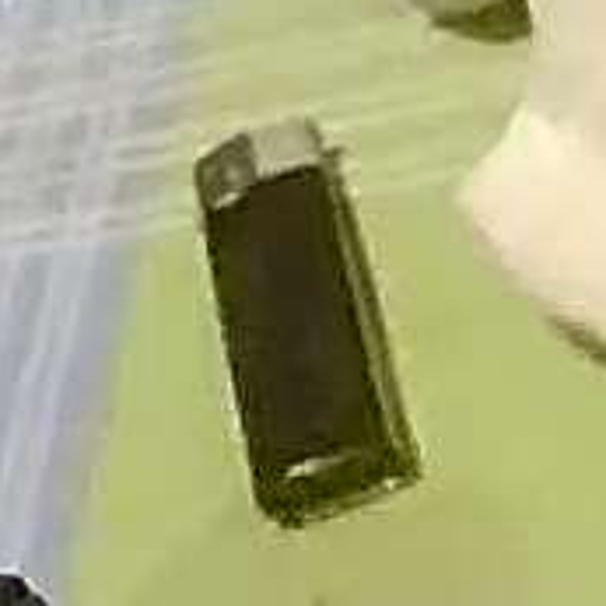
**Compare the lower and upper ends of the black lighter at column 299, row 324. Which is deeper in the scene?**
The upper end

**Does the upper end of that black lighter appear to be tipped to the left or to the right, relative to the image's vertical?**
To the left

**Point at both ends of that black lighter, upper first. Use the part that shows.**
column 257, row 129 and column 343, row 518

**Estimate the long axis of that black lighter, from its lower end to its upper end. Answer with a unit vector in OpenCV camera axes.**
x=-0.15, y=-0.66, z=0.73

